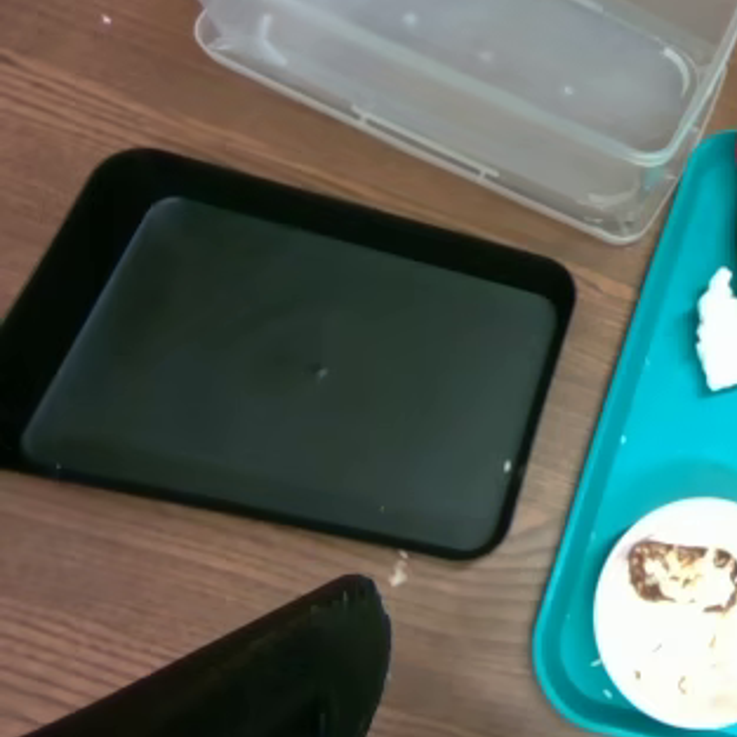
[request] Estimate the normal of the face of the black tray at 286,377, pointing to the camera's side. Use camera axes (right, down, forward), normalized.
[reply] [-0.18, -0.29, -0.94]
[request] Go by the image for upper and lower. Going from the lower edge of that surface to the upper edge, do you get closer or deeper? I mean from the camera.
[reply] Deeper
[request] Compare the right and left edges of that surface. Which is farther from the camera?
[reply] Left
